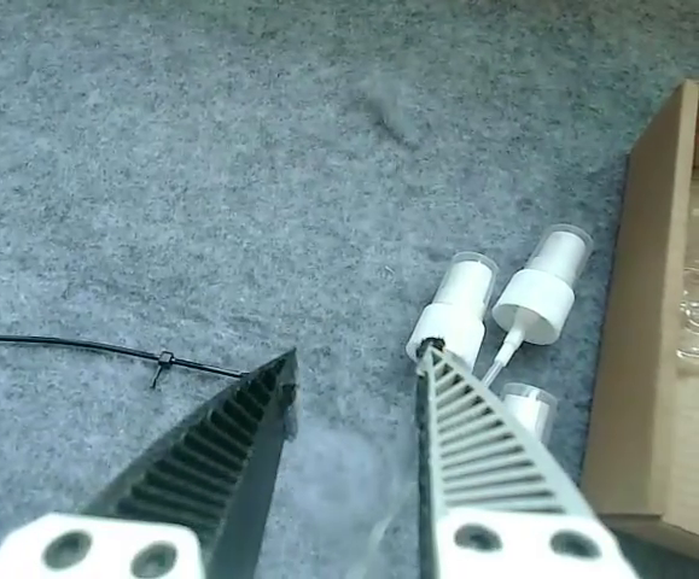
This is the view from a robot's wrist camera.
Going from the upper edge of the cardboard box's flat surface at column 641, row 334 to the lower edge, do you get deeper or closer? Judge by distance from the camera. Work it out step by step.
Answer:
Normal (right, down, forward): [-0.95, -0.29, 0.06]
Result: closer
